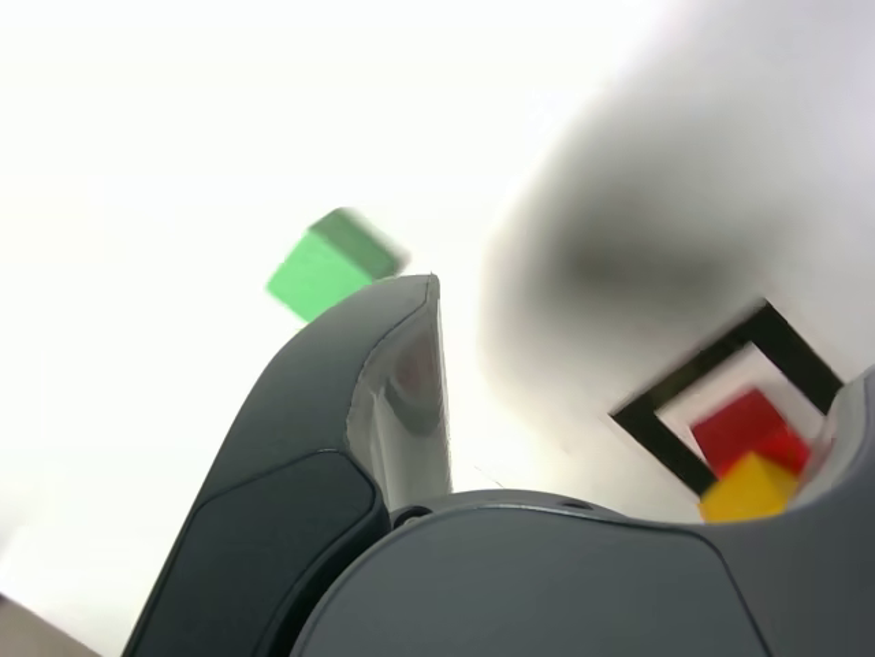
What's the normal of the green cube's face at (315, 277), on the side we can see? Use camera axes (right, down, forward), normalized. (-0.15, 0.39, -0.91)
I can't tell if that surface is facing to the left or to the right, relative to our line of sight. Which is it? left
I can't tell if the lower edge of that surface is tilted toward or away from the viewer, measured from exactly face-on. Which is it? away
